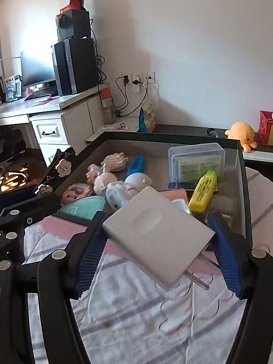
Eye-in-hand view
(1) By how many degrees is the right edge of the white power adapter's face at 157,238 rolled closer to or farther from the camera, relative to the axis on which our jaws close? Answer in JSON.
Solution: {"direction": "closer", "degrees": 1}
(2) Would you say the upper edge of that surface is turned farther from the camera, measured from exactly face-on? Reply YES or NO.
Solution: YES
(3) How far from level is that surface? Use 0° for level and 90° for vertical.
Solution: 14 degrees
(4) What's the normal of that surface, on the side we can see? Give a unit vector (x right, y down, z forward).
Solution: x=-0.09, y=-0.62, z=-0.78
